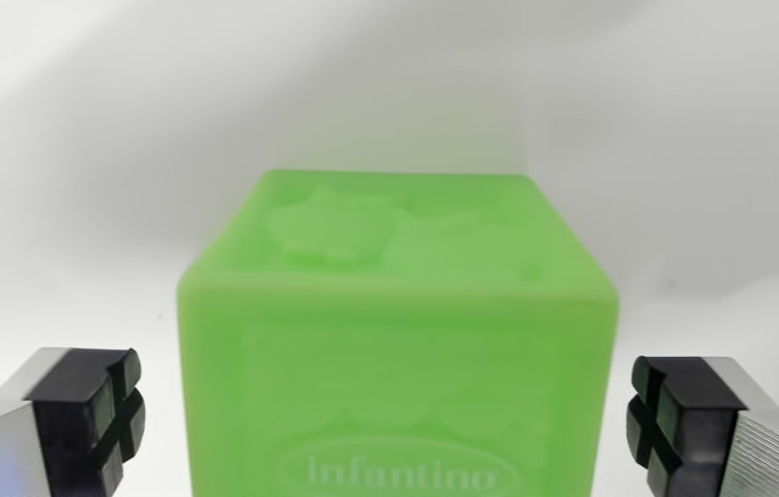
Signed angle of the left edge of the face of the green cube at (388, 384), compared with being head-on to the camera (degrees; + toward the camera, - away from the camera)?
-2
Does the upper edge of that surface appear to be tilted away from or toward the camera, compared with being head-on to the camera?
toward the camera
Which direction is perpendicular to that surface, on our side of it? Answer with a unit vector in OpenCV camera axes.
[-0.03, 0.33, -0.94]
